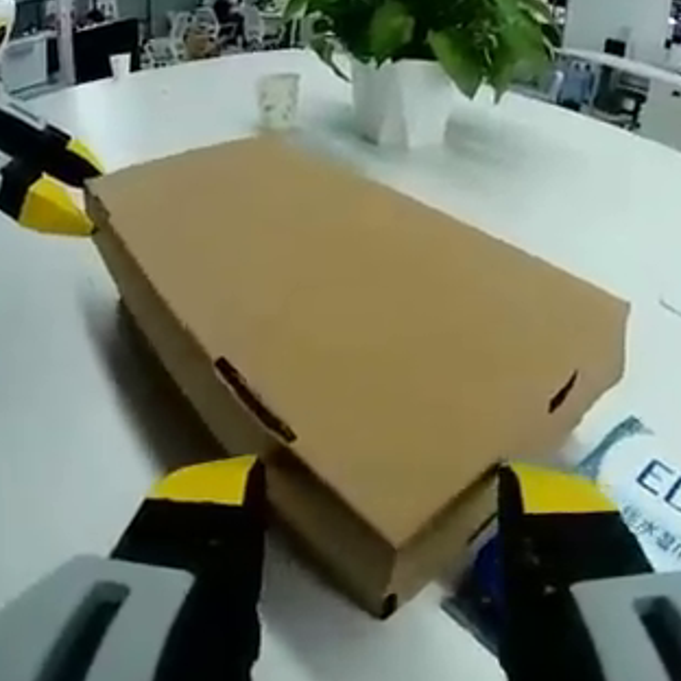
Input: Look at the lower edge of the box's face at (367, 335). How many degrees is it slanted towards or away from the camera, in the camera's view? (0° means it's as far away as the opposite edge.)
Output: Towards by 49°
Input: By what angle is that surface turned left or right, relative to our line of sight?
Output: Right by 3°
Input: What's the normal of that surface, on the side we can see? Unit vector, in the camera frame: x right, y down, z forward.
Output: (0.00, -0.74, -0.67)
